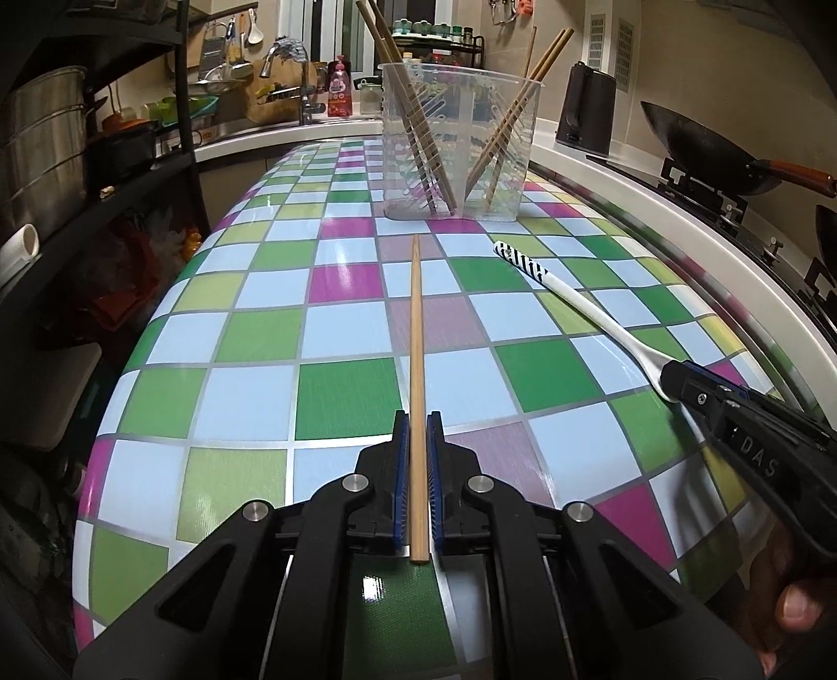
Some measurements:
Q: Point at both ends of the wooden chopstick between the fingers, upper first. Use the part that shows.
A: (416, 234) and (419, 563)
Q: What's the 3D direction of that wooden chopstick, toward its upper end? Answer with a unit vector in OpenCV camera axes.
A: [-0.01, -0.62, 0.78]
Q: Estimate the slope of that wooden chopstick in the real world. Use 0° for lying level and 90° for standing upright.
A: 5°
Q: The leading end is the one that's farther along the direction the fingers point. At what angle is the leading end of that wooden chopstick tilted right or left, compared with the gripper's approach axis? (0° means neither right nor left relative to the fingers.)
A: 0°
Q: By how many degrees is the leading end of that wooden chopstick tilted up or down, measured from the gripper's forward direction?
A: up by 23°
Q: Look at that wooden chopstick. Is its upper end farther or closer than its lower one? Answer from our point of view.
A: farther
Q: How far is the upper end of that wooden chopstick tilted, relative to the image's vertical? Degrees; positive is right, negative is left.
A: -1
